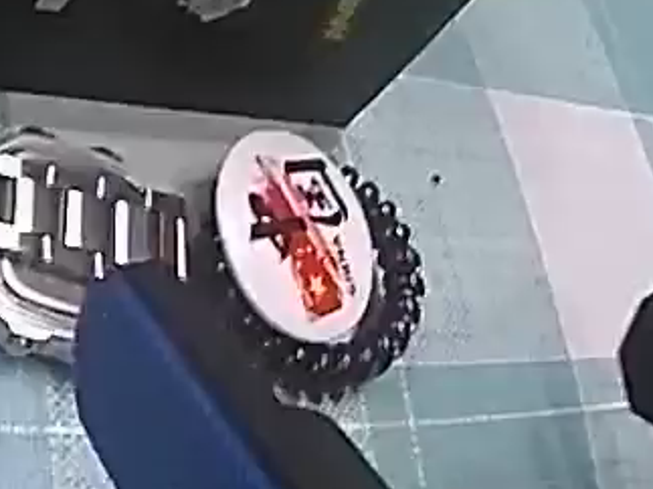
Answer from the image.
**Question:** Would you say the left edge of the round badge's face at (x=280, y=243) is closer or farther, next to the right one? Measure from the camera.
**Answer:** closer

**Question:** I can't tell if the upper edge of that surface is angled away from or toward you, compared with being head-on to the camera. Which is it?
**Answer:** away from me

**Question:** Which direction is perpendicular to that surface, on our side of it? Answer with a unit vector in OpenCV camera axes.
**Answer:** x=0.70, y=-0.37, z=-0.61

